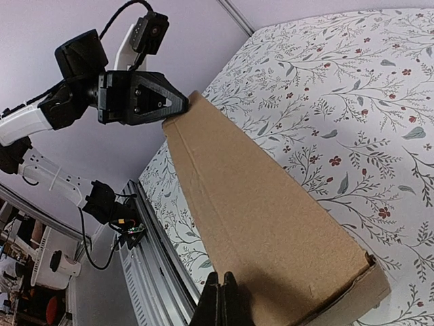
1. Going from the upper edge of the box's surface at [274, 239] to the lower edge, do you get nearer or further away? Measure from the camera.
nearer
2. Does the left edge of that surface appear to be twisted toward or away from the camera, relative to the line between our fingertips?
away from the camera
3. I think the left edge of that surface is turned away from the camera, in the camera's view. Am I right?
yep
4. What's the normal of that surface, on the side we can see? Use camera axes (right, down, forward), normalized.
[-0.66, -0.53, -0.53]
